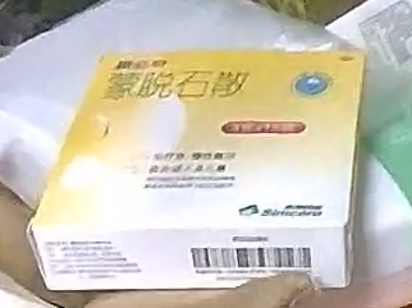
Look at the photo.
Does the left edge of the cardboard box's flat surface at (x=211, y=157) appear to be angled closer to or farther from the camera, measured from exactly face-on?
farther
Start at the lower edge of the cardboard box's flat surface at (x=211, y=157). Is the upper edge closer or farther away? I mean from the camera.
farther away
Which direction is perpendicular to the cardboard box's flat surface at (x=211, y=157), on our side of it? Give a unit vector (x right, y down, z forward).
[-0.11, -0.77, -0.63]
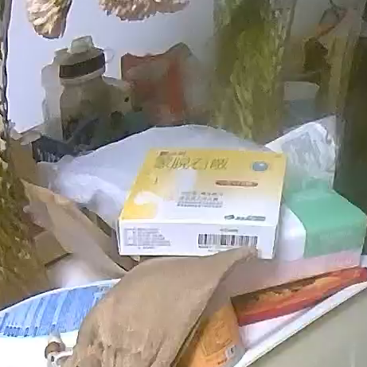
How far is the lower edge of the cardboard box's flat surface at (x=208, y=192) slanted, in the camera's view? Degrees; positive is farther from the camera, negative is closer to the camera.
-57
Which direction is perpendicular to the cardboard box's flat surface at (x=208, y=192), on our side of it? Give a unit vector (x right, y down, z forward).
[-0.01, -0.85, -0.52]
